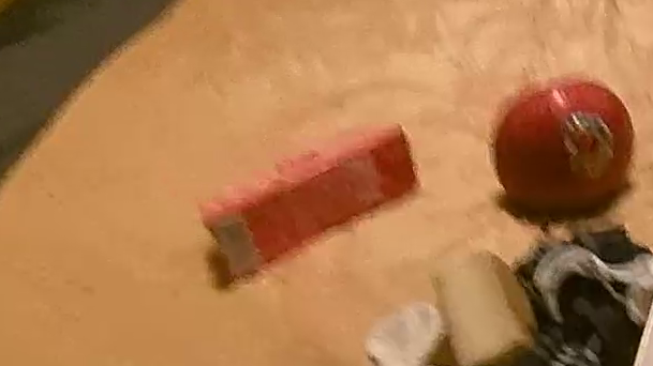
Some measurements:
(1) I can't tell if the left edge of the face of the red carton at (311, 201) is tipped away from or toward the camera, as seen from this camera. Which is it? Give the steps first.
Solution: Normal (right, down, forward): x=0.23, y=0.14, z=-0.96
Result: Toward the camera.
